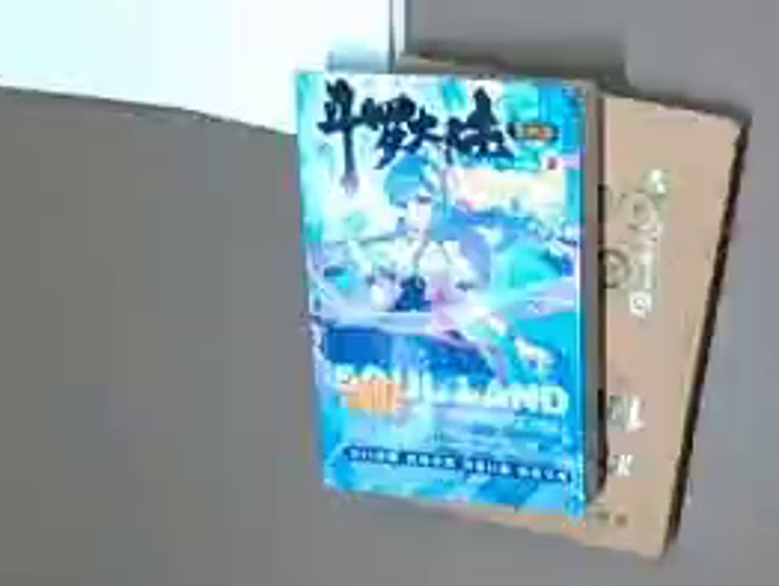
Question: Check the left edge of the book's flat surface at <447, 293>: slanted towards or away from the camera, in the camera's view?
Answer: away

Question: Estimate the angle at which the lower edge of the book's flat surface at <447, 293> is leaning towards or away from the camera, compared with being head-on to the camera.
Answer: 14 degrees away

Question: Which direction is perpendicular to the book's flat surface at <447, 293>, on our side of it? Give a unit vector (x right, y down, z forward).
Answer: [-0.49, 0.22, -0.84]

